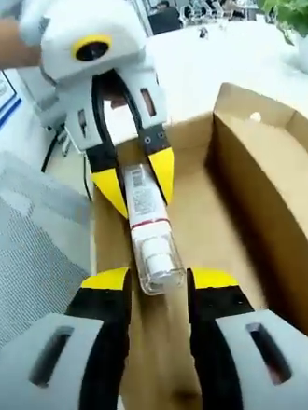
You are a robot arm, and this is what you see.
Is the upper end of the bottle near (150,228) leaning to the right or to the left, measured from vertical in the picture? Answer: Left.
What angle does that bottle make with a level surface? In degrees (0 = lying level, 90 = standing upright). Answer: 4 degrees.
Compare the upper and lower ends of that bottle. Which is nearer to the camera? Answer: The lower end.
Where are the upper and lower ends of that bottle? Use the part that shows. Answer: (134,164) and (167,292)
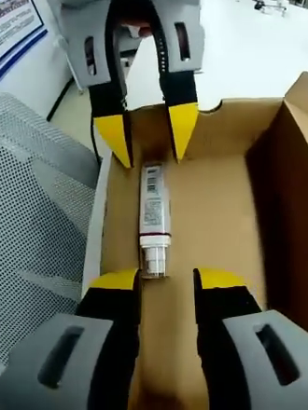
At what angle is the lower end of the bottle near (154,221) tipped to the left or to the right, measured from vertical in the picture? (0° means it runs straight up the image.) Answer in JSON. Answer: {"direction": "right", "degrees": 2}
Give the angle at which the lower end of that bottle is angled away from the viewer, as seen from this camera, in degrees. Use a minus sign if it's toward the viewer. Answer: -14
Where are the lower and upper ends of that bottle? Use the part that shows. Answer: (156,278) and (153,164)
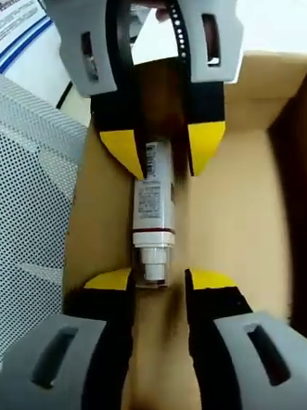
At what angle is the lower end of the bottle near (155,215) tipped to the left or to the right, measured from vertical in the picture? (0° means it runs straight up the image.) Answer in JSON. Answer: {"direction": "left", "degrees": 3}
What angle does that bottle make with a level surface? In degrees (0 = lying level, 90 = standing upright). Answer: 5 degrees.
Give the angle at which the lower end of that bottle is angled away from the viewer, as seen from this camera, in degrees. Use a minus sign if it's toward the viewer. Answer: -11
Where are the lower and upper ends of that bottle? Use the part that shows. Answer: (152,287) and (158,141)
